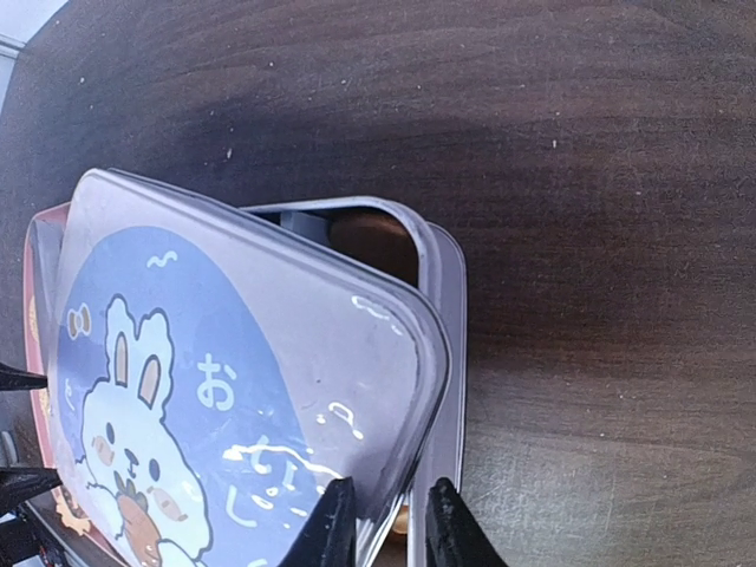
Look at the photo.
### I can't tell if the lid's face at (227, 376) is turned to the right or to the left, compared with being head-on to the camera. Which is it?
left

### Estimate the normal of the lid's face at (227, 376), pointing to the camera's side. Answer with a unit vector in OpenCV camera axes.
(-0.37, -0.03, -0.93)

